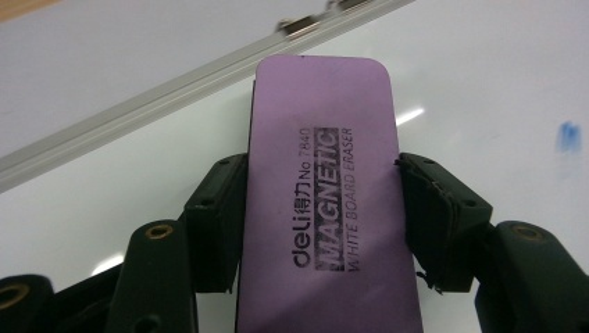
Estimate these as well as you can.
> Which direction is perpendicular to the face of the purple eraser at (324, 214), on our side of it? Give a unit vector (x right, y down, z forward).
[0.02, -0.39, -0.92]
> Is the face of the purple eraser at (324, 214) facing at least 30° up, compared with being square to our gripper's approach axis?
Yes.
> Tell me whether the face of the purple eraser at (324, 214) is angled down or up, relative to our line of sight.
Up.
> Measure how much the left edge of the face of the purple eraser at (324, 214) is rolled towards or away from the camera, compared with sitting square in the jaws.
1° towards.
